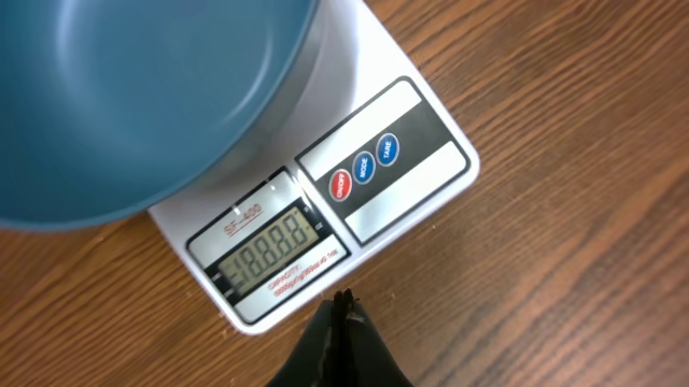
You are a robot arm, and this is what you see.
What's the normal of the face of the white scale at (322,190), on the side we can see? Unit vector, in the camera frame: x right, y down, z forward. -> [-0.07, 0.06, -1.00]
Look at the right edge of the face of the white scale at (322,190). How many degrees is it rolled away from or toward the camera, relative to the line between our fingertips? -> 4 degrees toward the camera.
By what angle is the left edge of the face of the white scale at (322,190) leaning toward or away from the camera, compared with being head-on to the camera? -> 7 degrees away from the camera.
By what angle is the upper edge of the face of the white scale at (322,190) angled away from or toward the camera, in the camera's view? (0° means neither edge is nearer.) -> 3 degrees toward the camera.
